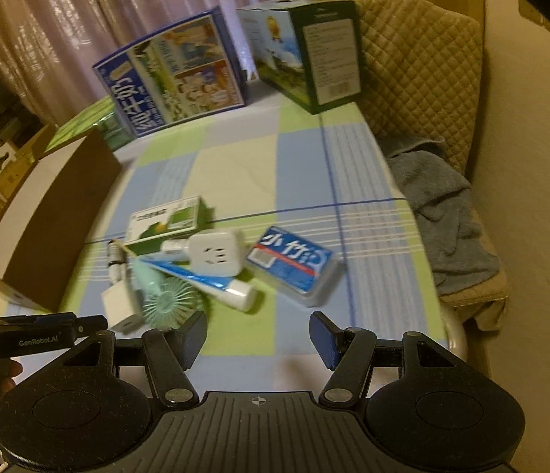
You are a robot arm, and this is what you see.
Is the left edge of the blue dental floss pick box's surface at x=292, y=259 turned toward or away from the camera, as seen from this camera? Away from the camera
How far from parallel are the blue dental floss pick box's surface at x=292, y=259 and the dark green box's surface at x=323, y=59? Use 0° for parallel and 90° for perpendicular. 90°
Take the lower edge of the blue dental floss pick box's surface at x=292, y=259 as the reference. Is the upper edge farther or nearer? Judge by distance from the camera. Farther
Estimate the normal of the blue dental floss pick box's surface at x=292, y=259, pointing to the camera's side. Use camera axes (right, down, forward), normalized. x=-0.23, y=-0.56, z=-0.79
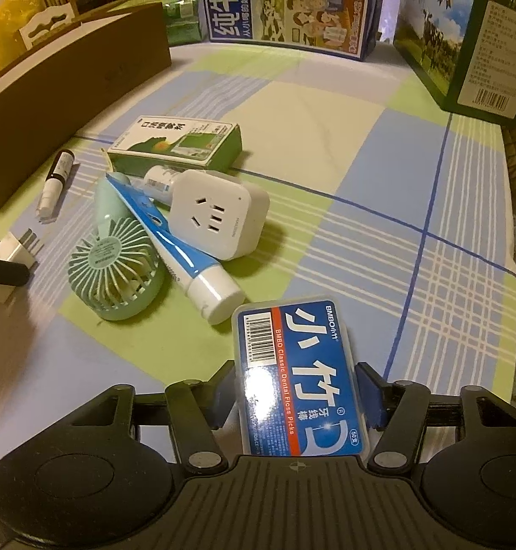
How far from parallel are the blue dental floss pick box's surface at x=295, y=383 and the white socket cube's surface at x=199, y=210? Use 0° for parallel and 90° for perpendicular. 44°
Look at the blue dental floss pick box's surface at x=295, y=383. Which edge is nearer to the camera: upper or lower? The lower edge
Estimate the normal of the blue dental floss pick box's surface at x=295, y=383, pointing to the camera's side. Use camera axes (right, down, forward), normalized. x=-0.14, y=-0.51, z=-0.85
